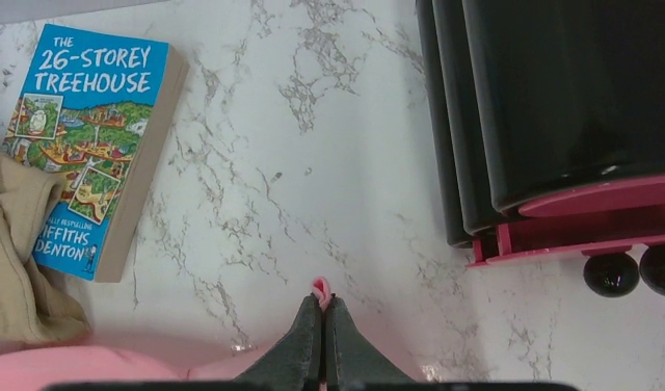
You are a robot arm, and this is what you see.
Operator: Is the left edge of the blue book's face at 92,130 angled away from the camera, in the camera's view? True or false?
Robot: true
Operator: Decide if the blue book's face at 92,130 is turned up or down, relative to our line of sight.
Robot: up
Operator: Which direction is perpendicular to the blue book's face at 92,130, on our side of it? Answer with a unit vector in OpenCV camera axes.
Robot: (-0.17, -0.25, -0.95)
